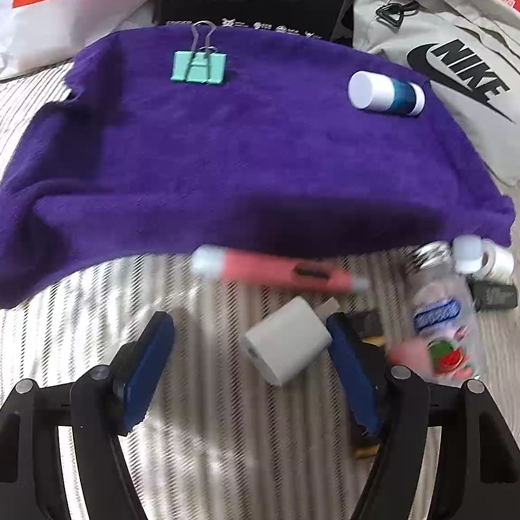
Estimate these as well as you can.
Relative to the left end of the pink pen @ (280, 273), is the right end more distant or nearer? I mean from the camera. more distant
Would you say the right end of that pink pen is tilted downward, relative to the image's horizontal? yes
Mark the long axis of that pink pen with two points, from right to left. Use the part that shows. (369, 286) and (191, 258)
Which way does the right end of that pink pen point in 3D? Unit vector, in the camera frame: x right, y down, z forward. x=0.97, y=0.17, z=0.17
